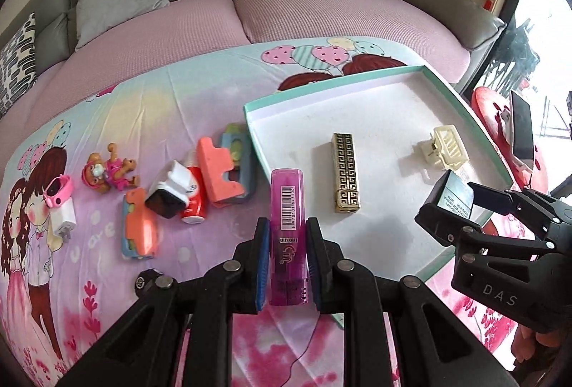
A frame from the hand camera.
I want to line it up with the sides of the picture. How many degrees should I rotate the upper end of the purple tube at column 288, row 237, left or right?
0°.

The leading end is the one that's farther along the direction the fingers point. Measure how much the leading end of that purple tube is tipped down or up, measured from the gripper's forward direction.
Up by 54°.

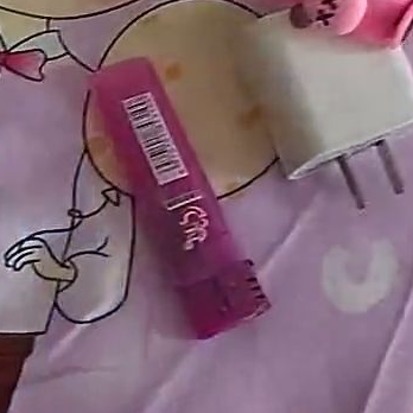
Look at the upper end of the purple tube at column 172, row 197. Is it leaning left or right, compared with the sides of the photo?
Left.

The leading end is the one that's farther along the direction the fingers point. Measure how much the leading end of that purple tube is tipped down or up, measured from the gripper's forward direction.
Up by 42°.

